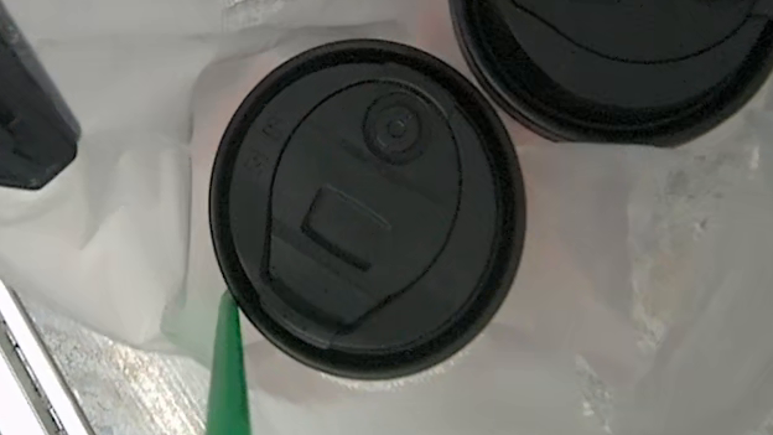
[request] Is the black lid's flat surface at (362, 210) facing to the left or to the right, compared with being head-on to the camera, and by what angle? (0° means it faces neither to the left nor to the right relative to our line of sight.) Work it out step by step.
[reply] Normal (right, down, forward): [0.03, 0.01, -1.00]
Result: 0 deg.
